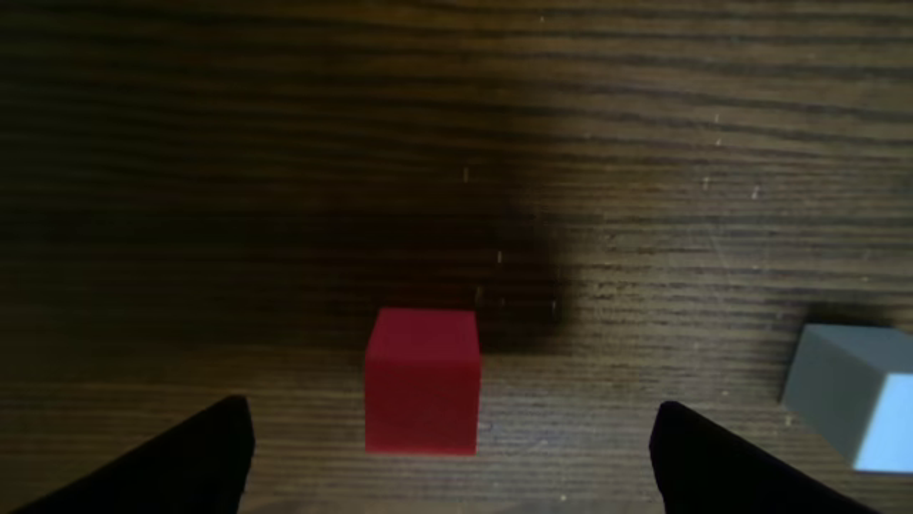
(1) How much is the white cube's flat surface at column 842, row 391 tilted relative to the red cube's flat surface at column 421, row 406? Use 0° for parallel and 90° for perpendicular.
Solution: 90°
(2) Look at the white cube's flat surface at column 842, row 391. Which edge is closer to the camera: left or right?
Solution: right
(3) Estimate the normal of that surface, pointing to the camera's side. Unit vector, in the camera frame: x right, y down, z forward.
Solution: x=-1.00, y=-0.09, z=-0.02
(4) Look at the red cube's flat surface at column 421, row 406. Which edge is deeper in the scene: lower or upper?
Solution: lower
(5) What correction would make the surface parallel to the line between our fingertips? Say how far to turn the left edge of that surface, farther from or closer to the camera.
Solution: turn it farther from the camera by 1°
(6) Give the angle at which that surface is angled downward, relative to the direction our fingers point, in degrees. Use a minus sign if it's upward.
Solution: -20
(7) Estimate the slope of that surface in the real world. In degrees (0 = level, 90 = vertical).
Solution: 9°
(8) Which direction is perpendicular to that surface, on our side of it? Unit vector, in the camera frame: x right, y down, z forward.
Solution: x=0.01, y=0.12, z=-0.99
